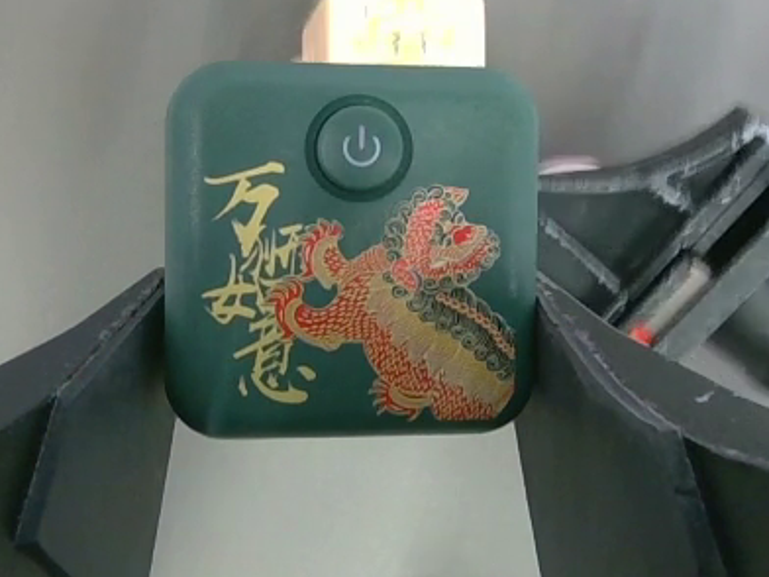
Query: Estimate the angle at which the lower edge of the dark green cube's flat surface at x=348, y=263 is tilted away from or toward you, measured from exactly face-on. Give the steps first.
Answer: Normal (right, down, forward): x=0.14, y=0.09, z=-0.99
Result: Away from me by 4°
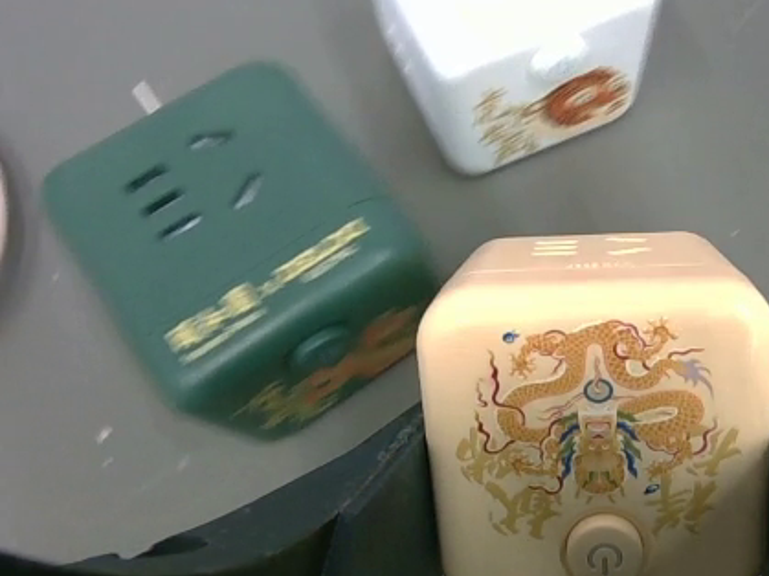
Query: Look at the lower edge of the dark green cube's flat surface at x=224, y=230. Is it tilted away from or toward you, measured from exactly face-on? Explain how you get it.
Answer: Normal (right, down, forward): x=-0.20, y=-0.30, z=-0.93
Result: Toward me
